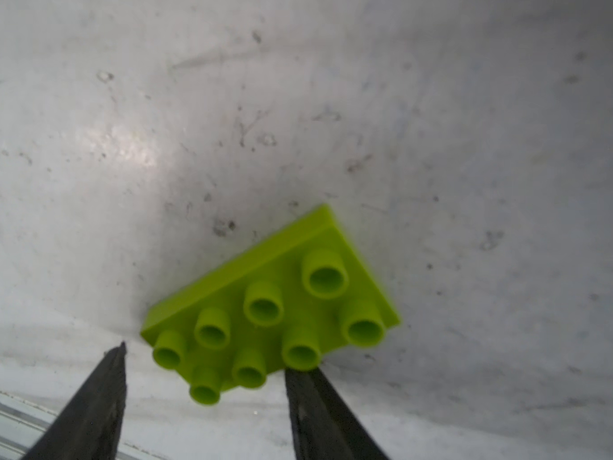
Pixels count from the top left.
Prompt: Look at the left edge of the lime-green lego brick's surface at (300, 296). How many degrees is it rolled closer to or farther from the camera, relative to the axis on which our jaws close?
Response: farther by 9°

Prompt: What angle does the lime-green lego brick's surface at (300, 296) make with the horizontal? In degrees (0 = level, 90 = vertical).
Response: 3°

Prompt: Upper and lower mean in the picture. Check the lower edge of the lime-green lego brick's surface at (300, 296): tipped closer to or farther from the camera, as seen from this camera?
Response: farther

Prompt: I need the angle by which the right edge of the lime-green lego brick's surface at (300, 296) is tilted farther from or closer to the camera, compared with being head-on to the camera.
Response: farther by 6°

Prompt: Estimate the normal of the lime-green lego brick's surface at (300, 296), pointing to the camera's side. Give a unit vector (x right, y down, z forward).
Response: [0.11, 0.48, -0.87]

